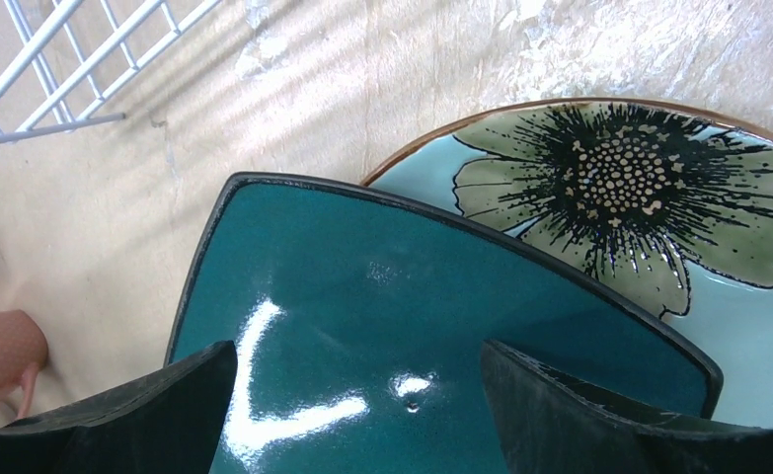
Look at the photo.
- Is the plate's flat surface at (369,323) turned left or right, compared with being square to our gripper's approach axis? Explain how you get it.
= Normal (right, down, forward): [-0.23, 0.20, -0.95]
Fingers: [-0.06, -0.66, 0.75]
Result: Left
